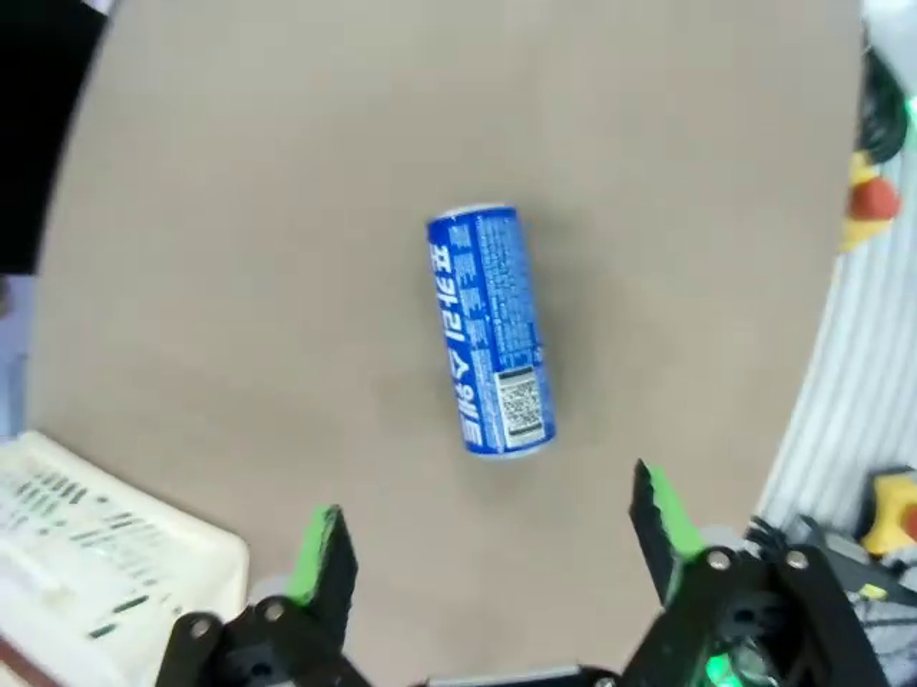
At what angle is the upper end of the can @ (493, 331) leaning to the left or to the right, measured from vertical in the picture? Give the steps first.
Ends: upper (472, 207); lower (513, 455)
Result: Left by 9°.

